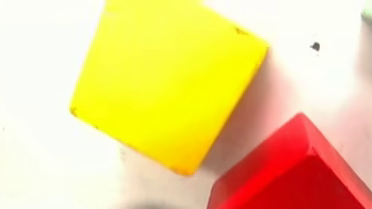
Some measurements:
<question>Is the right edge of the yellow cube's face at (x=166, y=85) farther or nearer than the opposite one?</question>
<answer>Nearer</answer>
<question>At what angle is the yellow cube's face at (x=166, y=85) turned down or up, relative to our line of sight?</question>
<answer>9° down</answer>
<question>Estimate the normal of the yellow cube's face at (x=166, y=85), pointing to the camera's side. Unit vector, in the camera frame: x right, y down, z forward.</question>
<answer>(-0.10, 0.19, -0.98)</answer>
